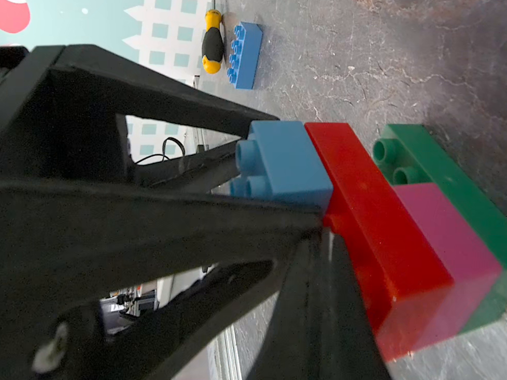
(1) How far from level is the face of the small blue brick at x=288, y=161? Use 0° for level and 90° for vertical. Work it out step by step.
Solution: Normal (right, down, forward): [0.08, -0.67, -0.74]
Up: [-0.96, 0.03, -0.29]
Result: 83°.
